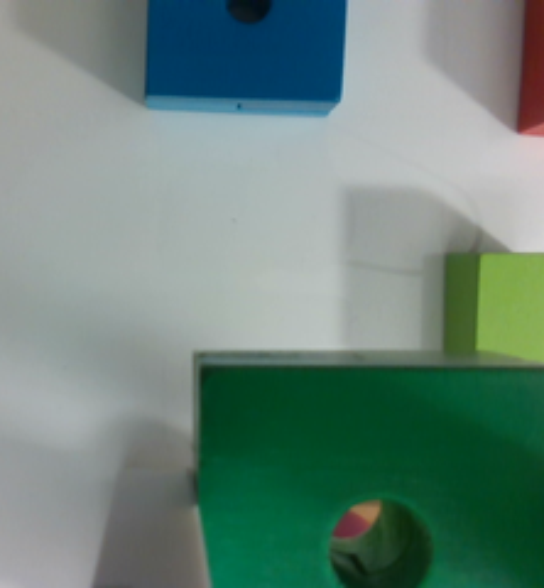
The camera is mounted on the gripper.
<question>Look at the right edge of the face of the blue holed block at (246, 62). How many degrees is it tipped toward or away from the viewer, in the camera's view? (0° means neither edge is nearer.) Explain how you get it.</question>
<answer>Normal (right, down, forward): [0.12, 0.08, -0.99]
Result: 5 deg away from the viewer</answer>
